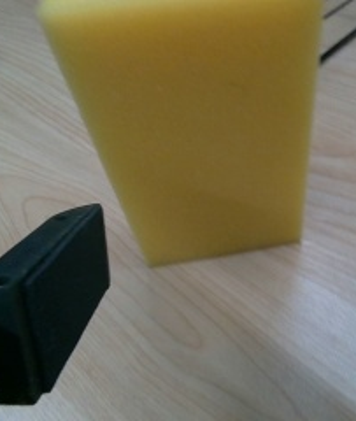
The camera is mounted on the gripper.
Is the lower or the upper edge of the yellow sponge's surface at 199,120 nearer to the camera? the upper edge
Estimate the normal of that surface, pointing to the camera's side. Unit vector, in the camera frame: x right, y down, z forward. [0.06, 0.75, -0.66]
